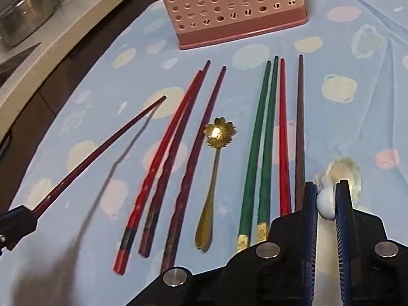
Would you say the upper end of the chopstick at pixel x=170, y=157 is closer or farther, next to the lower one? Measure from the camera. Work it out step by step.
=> Ends: upper x=208, y=59; lower x=144, y=256
Axis, lower to upper (right, down, forward): x=0.22, y=-0.79, z=0.57
Result: Farther.
